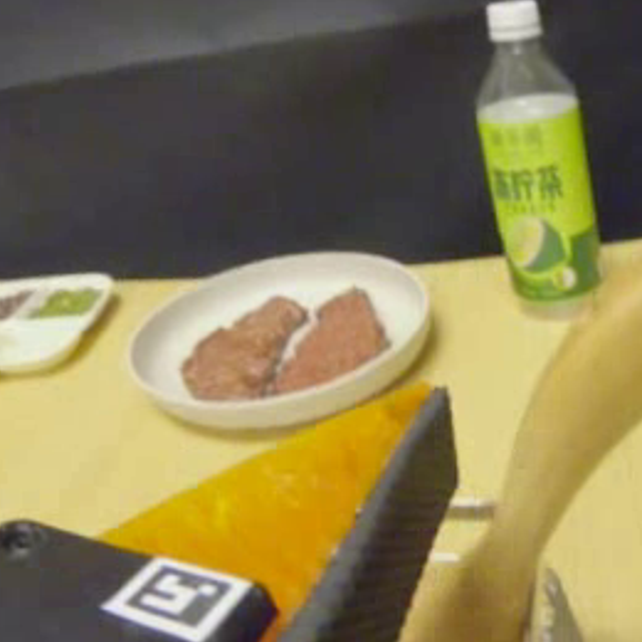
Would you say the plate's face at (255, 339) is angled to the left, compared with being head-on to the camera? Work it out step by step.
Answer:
Normal (right, down, forward): (-0.28, -0.84, -0.47)
Result: yes
